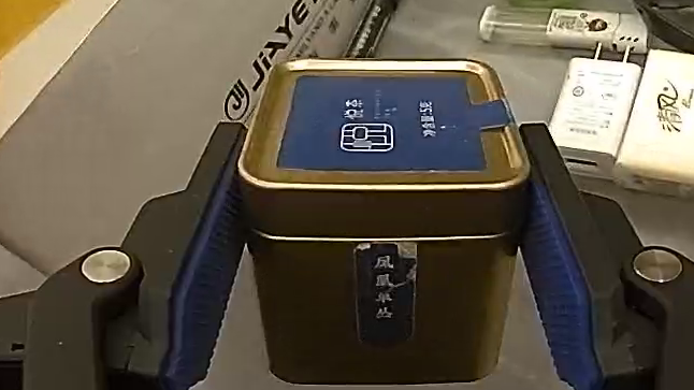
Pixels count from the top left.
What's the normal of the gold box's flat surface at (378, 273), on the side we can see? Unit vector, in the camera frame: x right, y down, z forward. x=-0.05, y=0.55, z=-0.83
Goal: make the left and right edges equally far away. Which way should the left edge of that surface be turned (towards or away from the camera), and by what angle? 0 degrees
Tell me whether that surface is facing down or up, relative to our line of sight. down
